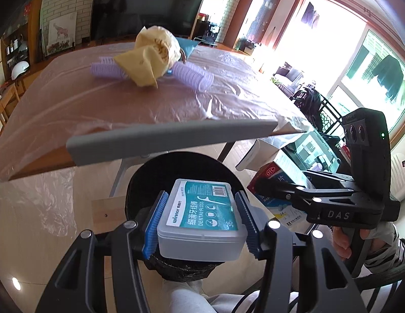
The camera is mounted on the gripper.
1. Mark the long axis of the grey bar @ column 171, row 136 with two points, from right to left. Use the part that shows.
column 277, row 126 and column 67, row 154
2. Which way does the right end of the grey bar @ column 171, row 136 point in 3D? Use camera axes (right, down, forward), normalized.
[0.88, -0.16, 0.44]
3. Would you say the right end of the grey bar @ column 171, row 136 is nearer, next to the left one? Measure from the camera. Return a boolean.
false
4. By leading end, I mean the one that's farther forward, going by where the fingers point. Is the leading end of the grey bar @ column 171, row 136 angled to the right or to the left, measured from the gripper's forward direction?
right
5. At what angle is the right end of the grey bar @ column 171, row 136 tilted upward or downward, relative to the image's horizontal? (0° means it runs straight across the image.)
up by 8°
